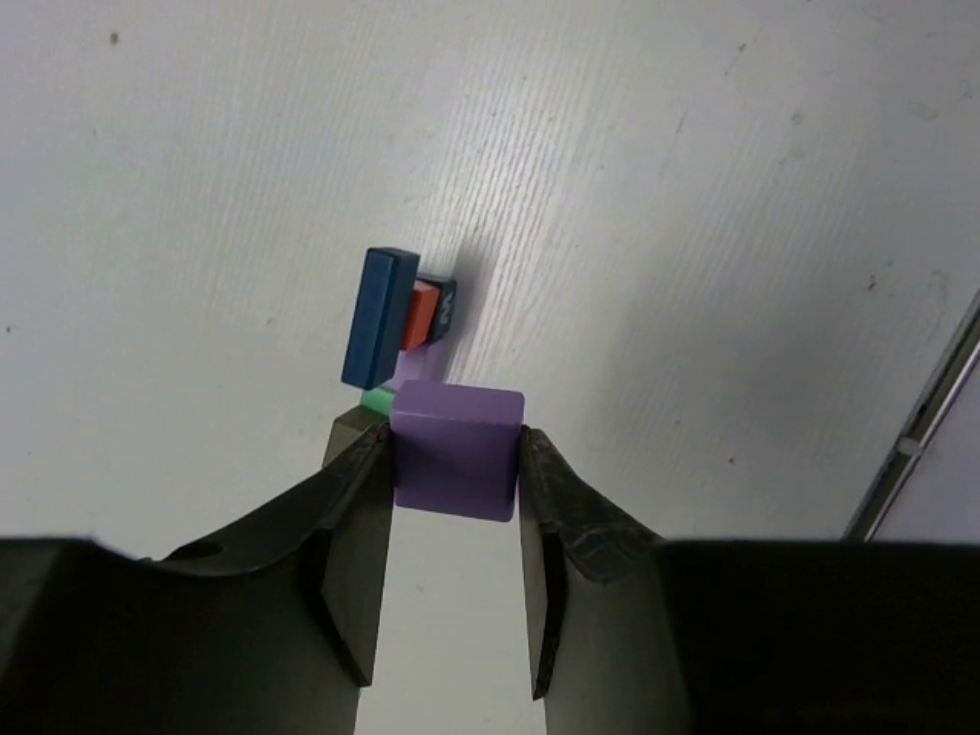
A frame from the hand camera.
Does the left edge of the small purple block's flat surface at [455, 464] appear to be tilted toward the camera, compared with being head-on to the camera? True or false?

false

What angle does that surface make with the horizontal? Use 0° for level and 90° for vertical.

19°

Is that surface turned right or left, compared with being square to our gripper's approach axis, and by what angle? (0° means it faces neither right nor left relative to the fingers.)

9° left

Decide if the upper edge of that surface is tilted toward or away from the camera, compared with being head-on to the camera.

toward the camera

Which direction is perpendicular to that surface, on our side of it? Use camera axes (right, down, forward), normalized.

x=-0.14, y=0.50, z=-0.86

